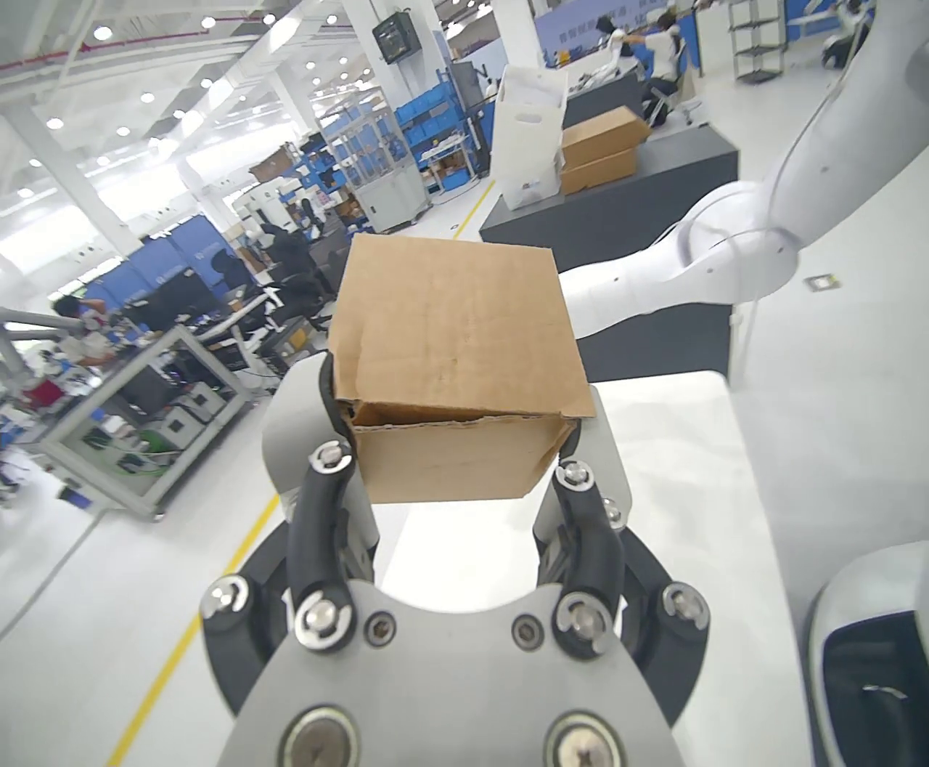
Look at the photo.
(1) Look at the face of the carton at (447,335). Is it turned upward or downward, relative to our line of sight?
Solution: Upward.
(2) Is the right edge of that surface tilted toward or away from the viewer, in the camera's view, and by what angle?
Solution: Away from the viewer by 4°.
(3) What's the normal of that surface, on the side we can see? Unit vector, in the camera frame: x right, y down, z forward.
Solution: (0.10, -0.50, -0.86)
